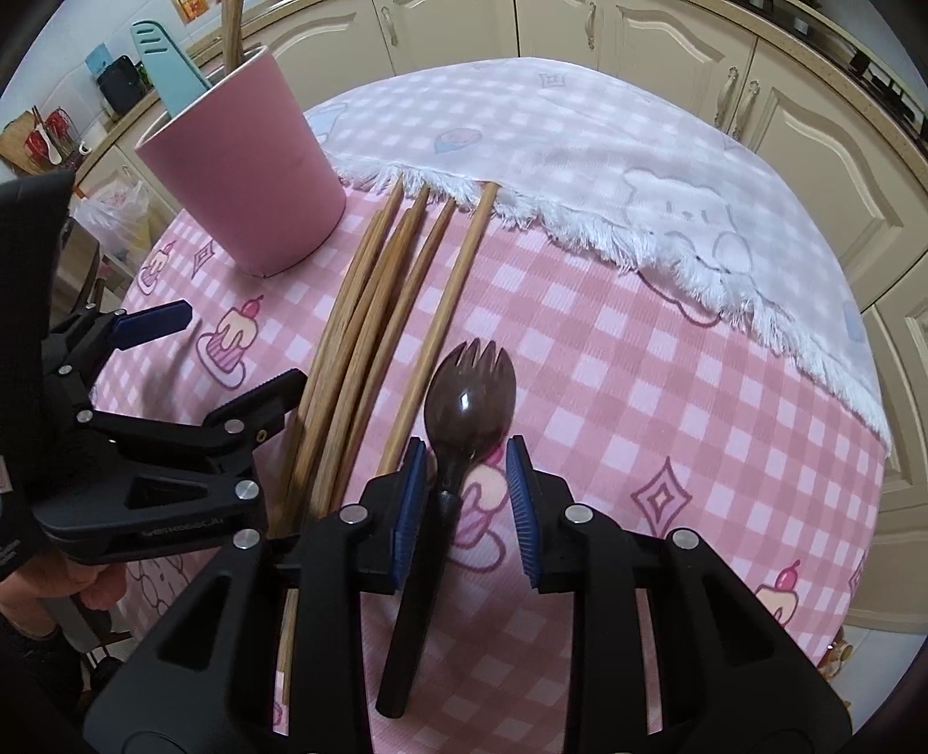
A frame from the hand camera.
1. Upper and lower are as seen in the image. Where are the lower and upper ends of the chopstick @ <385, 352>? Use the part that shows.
<331, 510> and <451, 198>
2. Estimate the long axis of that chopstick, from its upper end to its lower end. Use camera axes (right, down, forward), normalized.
x=-0.29, y=0.92, z=-0.27
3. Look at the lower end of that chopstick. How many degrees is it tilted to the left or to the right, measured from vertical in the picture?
left by 21 degrees
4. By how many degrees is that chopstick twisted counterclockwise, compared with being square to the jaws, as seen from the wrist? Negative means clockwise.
-20
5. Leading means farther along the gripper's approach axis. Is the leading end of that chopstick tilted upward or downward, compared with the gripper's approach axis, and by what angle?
up by 56 degrees
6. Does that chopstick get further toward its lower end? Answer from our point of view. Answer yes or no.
no
